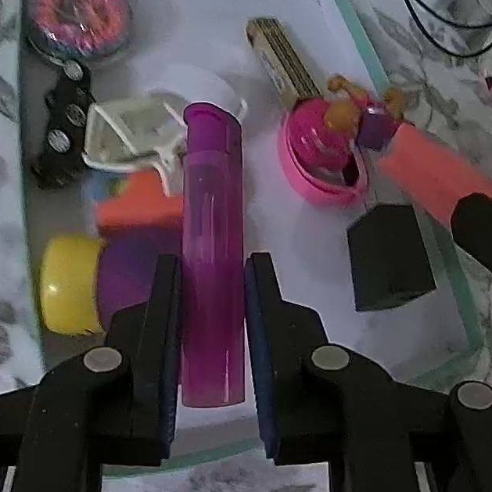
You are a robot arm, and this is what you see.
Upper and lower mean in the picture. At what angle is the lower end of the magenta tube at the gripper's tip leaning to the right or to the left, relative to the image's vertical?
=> 0°.
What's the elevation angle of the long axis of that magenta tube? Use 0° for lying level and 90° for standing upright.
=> 12°.
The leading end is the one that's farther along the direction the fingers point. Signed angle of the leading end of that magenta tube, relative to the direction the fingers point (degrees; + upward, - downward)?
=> 58
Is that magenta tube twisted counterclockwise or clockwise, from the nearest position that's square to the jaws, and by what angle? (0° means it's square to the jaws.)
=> 0°.
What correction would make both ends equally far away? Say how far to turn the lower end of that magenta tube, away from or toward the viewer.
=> Turn it 4° away from the viewer.
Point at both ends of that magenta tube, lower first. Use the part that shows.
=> (211,407) and (213,102)
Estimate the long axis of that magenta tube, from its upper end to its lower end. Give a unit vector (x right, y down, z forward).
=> x=0.01, y=1.00, z=-0.09
